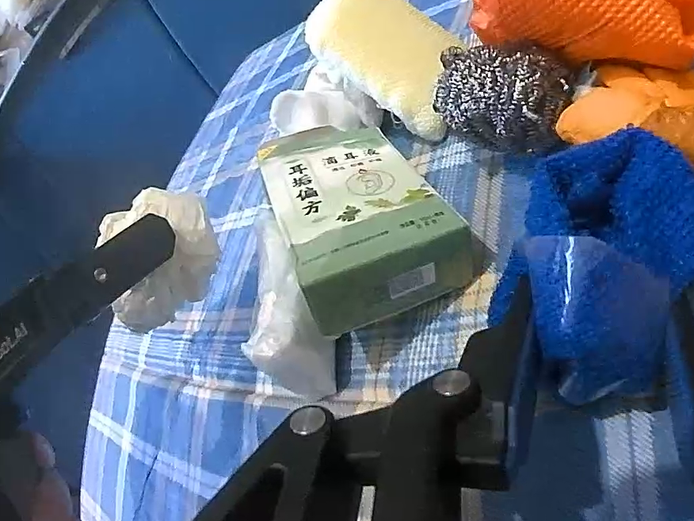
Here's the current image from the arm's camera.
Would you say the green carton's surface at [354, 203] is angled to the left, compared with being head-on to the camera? yes
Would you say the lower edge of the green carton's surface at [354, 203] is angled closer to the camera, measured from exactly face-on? yes
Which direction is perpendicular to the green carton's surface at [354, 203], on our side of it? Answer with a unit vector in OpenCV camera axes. (-0.15, -0.75, -0.64)
